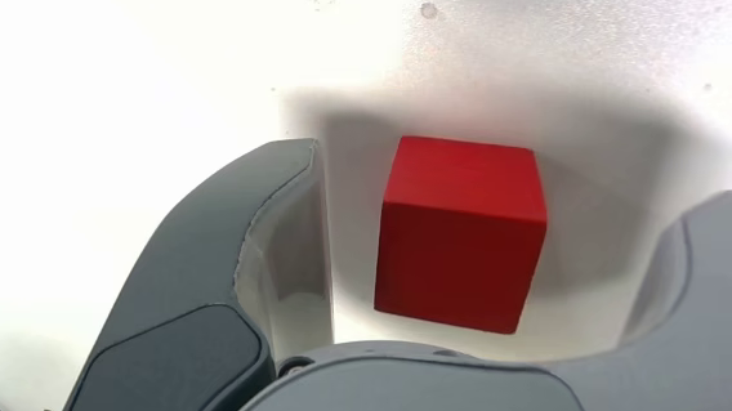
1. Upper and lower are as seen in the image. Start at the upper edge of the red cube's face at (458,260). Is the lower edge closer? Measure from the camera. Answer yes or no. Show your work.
Normal (right, down, forward): x=-0.12, y=0.44, z=-0.89
Result: no
